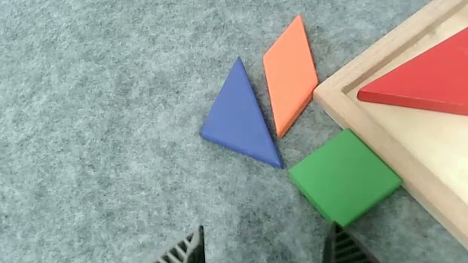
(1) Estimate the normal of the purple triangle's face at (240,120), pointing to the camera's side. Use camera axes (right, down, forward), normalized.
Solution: (-0.26, -0.43, -0.87)
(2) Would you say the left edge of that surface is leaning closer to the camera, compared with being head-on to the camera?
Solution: nope
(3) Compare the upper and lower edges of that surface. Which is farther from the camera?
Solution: the upper edge
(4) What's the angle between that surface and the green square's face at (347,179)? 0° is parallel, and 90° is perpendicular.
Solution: 5°
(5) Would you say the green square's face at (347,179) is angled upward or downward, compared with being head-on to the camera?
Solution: upward
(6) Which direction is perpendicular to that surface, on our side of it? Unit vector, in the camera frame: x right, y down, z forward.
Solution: (-0.19, -0.48, -0.86)
